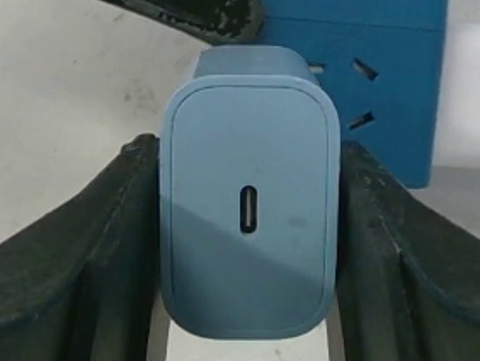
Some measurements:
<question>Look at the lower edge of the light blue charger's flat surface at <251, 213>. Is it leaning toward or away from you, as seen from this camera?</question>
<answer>away</answer>
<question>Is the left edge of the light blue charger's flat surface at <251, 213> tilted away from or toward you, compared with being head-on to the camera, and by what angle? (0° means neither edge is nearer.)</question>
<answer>toward by 1°</answer>
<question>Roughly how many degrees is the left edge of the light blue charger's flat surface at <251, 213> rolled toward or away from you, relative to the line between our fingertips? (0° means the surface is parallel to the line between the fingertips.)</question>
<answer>toward by 1°</answer>
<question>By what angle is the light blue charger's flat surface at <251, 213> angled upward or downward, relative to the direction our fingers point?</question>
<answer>up by 43°</answer>
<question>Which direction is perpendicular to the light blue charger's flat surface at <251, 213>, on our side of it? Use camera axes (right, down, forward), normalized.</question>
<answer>[0.00, 0.28, -0.96]</answer>
